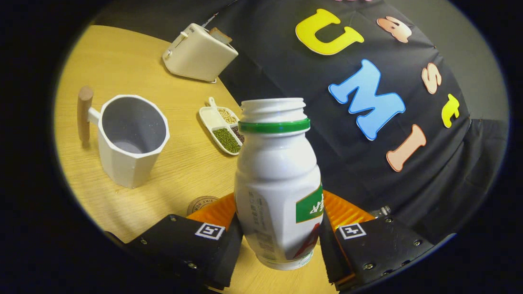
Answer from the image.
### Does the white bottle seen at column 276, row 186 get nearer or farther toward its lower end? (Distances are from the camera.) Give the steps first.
Ends: lower column 287, row 270; upper column 269, row 98
Axis, upper to lower (right, down, forward): (0.07, 0.99, 0.13)
Result: farther

